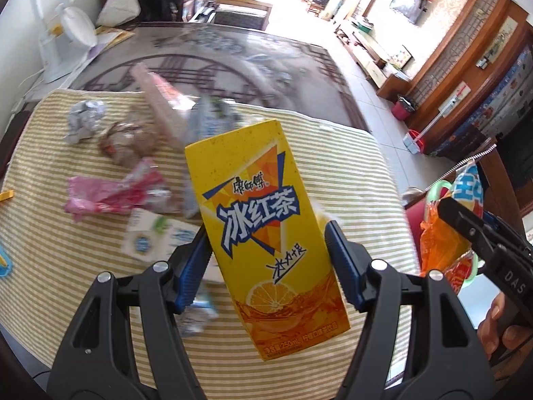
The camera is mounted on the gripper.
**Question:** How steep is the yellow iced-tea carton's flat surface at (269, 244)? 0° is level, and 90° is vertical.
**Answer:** 22°

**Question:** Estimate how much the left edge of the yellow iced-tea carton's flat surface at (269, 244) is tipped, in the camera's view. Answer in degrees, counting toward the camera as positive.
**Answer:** 4

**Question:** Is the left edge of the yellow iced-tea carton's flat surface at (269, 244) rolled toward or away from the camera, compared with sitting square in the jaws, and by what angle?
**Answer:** 4° toward

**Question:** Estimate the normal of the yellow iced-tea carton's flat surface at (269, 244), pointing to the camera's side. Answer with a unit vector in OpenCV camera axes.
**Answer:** x=0.06, y=-0.08, z=-1.00

